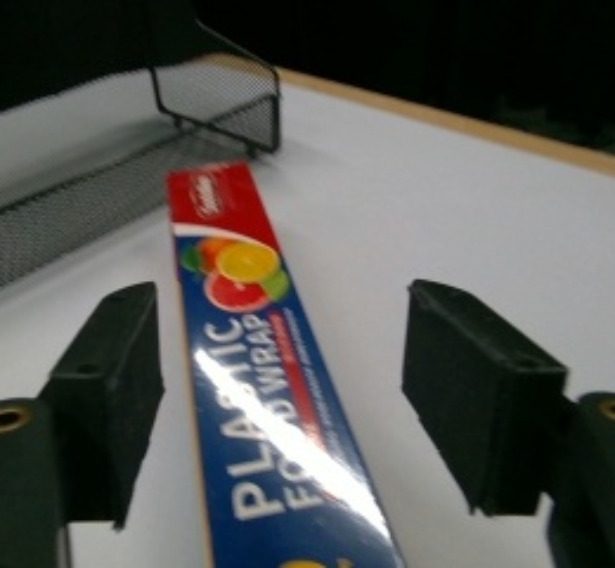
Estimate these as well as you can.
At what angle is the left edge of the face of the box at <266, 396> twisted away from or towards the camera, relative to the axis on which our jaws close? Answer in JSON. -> {"direction": "away", "degrees": 5}
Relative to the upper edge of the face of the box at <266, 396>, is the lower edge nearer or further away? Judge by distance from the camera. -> nearer
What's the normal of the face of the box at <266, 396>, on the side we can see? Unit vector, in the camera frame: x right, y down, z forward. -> [0.01, -0.76, -0.65]
